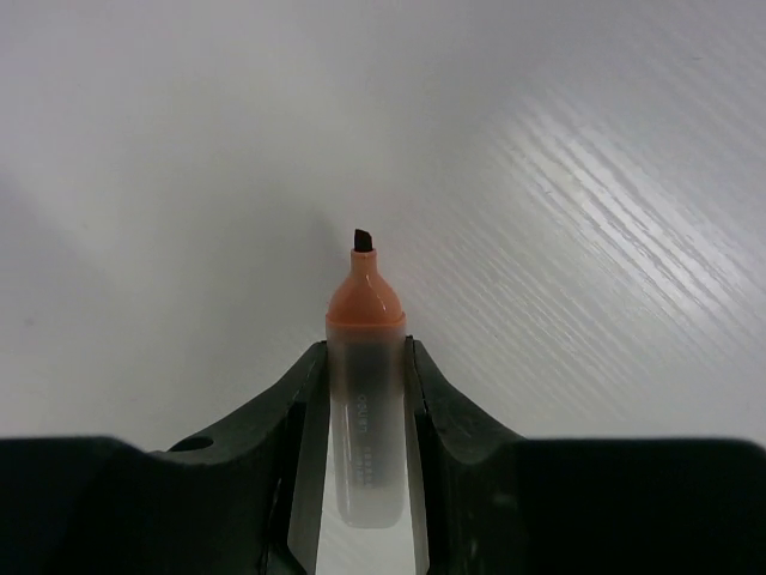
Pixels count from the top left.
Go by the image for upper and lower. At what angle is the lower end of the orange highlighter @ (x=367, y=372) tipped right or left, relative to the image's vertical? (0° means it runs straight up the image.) 1 degree right
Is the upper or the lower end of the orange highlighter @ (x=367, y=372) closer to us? the upper end
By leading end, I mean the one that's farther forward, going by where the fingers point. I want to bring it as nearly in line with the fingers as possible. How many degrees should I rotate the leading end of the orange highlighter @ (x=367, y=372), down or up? turn it 61 degrees down
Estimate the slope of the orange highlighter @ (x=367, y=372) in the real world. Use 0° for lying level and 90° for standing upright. 10 degrees
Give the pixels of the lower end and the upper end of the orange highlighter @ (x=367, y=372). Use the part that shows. (x=371, y=528) and (x=365, y=230)
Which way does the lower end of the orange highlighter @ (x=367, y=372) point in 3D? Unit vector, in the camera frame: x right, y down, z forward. [0.01, 0.94, 0.35]
